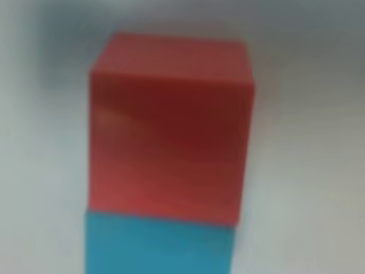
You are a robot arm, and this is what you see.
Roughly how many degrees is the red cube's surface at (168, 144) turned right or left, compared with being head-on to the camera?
3 deg left.

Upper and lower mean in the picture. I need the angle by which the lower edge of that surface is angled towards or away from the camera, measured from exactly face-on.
25 deg away from the camera.

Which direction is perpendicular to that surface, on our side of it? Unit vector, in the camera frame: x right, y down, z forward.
x=-0.02, y=0.41, z=-0.91

